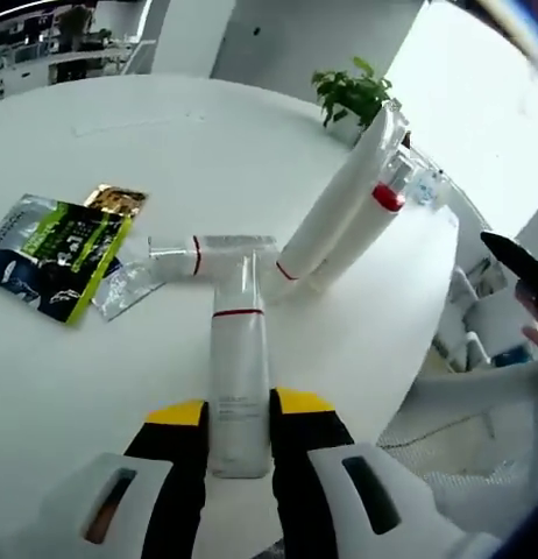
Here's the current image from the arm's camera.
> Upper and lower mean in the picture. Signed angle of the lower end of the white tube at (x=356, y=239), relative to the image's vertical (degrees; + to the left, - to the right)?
38
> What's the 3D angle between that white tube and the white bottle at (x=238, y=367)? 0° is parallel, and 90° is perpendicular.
89 deg
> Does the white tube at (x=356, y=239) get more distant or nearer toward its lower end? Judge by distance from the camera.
more distant
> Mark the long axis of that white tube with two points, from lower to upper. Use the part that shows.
(x=314, y=288) and (x=394, y=188)
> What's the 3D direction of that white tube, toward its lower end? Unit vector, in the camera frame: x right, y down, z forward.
x=-0.36, y=0.57, z=0.74
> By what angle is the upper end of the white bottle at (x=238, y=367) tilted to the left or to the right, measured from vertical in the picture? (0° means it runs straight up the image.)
0 deg
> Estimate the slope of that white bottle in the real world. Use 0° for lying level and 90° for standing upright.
1 deg
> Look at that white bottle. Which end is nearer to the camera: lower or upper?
lower
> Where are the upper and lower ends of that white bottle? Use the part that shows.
(x=237, y=254) and (x=238, y=478)
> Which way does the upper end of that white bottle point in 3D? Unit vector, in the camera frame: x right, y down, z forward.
x=-0.08, y=-0.82, z=0.56
